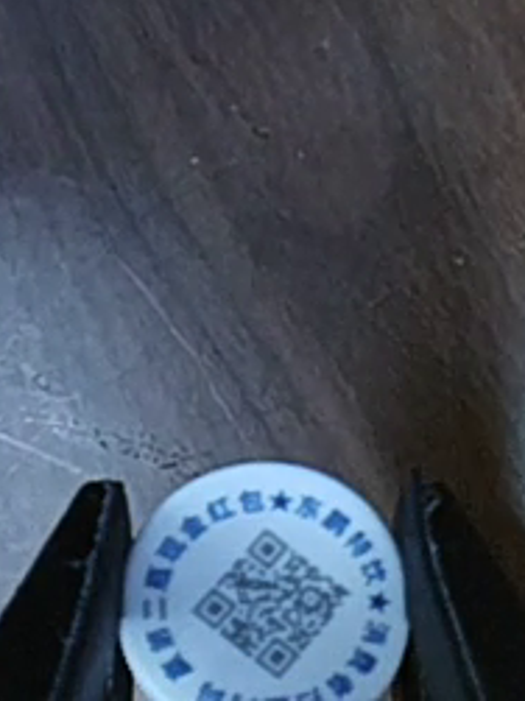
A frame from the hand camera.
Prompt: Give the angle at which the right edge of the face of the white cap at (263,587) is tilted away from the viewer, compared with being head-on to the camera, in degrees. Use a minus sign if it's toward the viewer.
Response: -1

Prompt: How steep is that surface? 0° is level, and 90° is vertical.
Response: 19 degrees

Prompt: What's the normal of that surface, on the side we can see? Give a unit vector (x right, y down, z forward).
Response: x=-0.01, y=-0.28, z=-0.96

